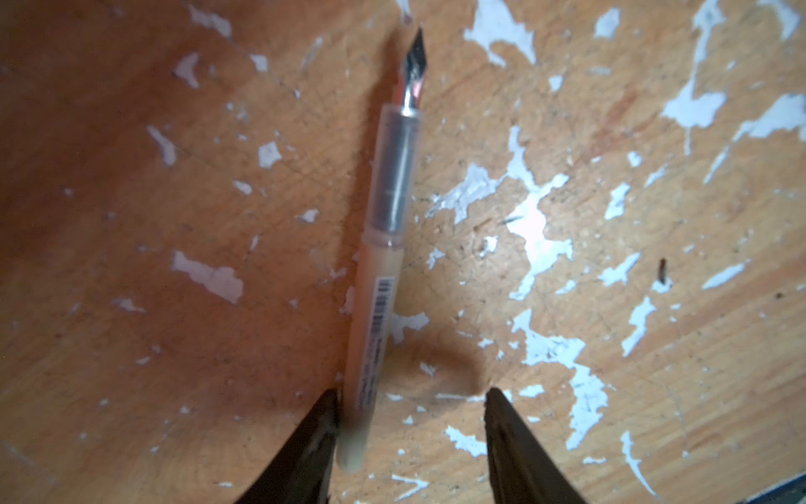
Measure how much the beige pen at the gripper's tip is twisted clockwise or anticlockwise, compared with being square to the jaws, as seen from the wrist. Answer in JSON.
{"direction": "clockwise", "degrees": 11}

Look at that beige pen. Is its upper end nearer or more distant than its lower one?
Nearer.

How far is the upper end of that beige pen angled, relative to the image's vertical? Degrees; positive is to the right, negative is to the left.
9

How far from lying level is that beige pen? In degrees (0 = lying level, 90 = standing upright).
2 deg.

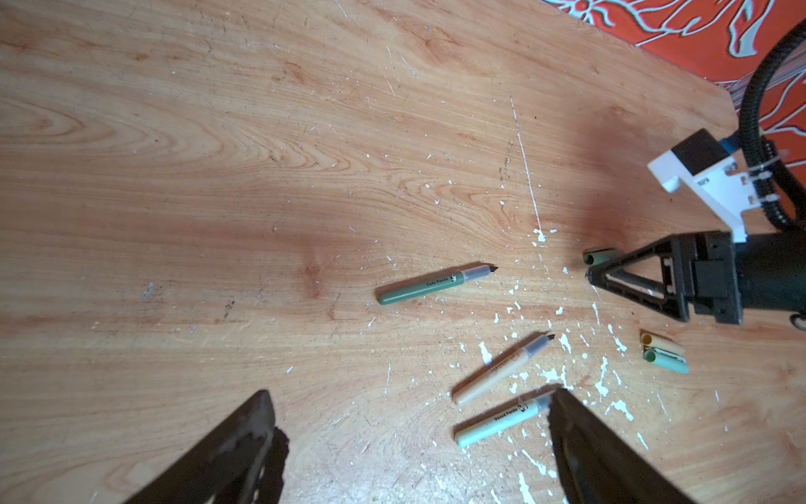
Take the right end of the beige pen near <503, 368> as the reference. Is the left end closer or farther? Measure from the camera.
Closer.

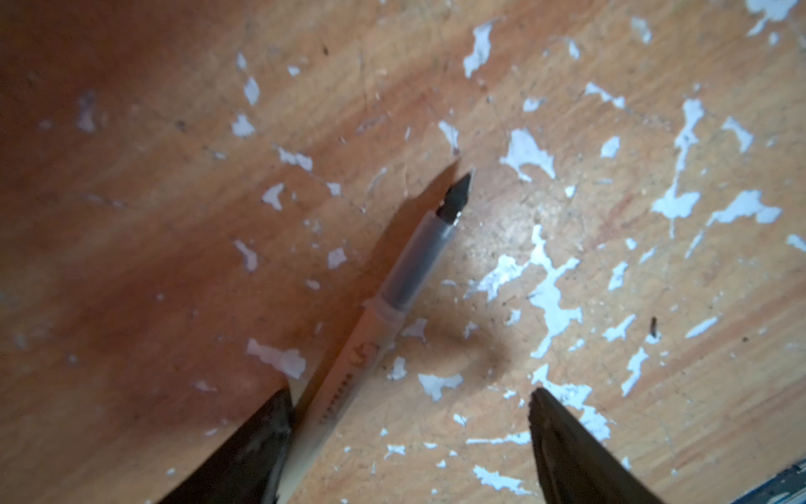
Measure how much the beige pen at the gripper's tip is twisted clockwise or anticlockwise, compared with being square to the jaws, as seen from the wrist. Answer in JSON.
{"direction": "clockwise", "degrees": 34}

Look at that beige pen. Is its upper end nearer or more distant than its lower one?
Nearer.

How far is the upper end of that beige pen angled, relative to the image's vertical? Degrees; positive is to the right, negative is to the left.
32

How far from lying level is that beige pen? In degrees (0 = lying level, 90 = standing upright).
3 deg.

